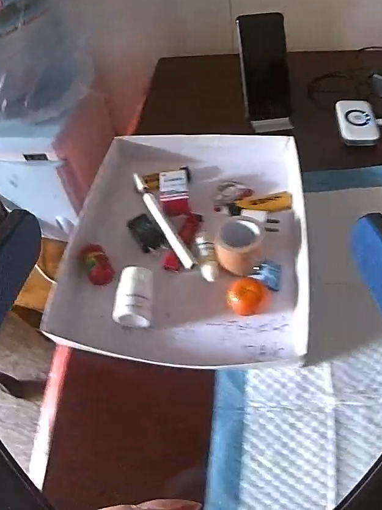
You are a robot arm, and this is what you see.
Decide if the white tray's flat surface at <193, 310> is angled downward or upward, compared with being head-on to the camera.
up
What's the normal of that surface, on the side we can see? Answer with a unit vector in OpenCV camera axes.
[-0.11, -0.53, -0.84]
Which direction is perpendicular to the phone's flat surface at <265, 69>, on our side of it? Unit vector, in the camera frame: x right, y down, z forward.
[-0.02, 0.50, -0.87]
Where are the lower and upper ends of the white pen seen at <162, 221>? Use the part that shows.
<191, 267> and <133, 173>
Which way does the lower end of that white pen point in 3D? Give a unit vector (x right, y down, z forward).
[0.46, 0.72, -0.52]
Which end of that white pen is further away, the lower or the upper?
upper
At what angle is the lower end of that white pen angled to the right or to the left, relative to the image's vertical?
right by 32°
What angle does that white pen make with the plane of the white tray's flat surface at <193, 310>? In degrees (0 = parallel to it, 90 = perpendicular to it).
0°
